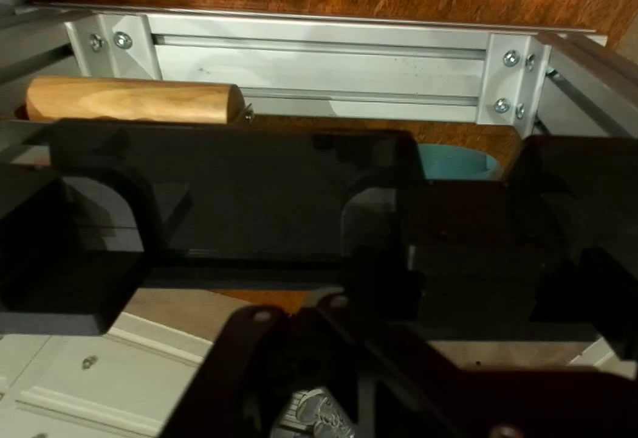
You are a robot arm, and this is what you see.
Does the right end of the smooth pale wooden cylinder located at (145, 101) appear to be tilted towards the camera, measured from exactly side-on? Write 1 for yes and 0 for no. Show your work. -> Ends: right (244, 104); left (24, 96)
Axis, left to right (right, down, forward): [0.99, 0.02, -0.10]
Result: 1
